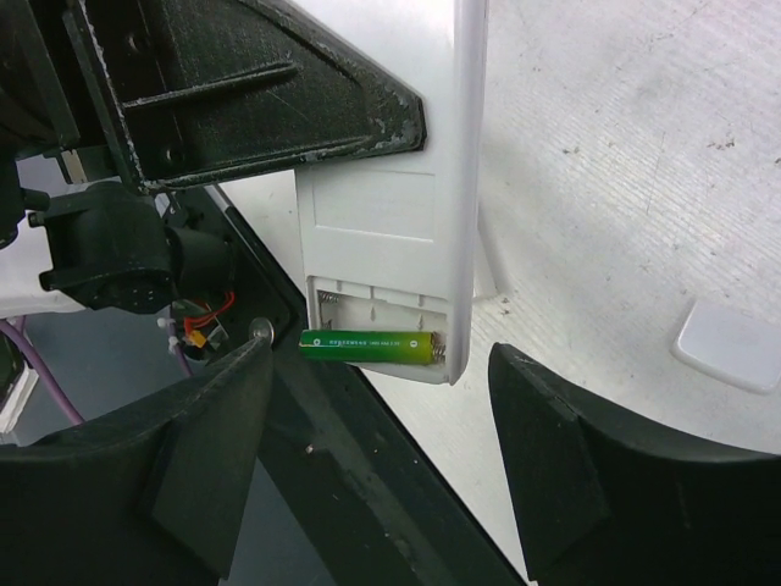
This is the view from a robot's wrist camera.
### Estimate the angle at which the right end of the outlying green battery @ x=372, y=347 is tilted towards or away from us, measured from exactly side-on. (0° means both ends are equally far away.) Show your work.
Ends: right x=443, y=349; left x=300, y=345
Axis, left to right (right, down, forward): [0.97, 0.00, -0.24]
Result: 17 deg towards

